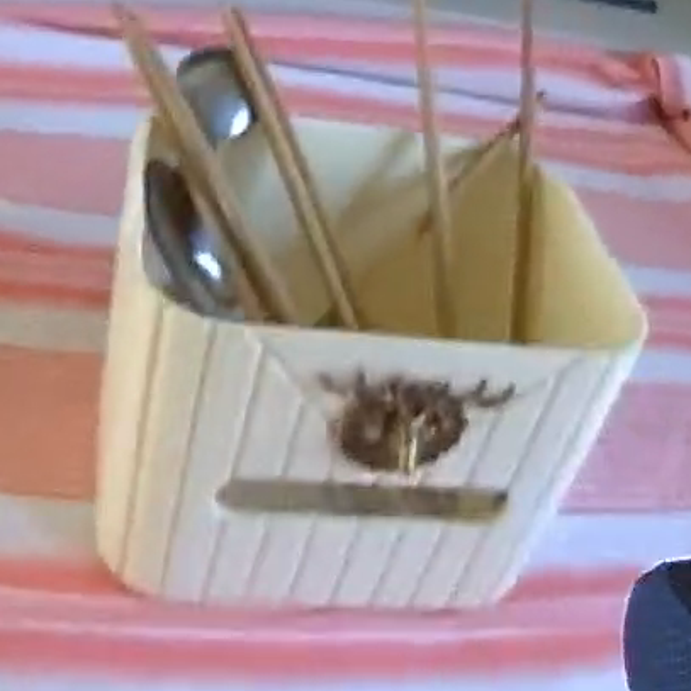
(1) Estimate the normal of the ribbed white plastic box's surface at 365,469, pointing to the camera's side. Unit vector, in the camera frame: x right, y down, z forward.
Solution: x=0.14, y=0.65, z=-0.75
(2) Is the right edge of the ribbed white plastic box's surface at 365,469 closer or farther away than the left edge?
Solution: Farther away
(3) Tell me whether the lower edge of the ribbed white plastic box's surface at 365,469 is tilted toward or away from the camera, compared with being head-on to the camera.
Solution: Away from the camera
